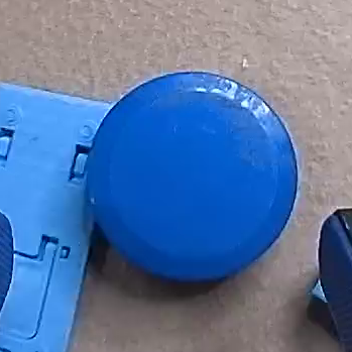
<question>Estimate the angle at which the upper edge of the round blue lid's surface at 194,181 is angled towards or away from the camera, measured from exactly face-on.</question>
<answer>away from the camera by 4 deg</answer>
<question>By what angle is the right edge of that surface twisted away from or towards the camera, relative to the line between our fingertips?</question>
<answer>towards the camera by 3 deg</answer>
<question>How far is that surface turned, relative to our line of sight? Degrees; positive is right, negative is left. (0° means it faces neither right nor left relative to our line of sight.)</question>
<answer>0</answer>
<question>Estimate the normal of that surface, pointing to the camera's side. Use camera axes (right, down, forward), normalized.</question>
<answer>x=-0.03, y=-0.09, z=-1.00</answer>
